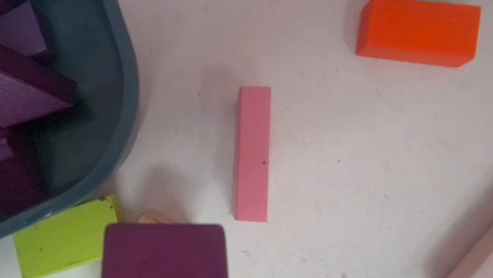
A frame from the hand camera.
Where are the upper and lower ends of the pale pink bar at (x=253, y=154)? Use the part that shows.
(x=256, y=86) and (x=250, y=221)
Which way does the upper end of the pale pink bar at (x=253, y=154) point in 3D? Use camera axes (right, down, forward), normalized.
[0.04, -0.99, 0.12]
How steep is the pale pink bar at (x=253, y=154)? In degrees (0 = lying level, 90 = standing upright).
0°
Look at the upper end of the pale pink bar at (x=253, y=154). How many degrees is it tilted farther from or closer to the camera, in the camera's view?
farther by 5°
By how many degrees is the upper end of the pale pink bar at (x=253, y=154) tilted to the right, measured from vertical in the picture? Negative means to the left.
3
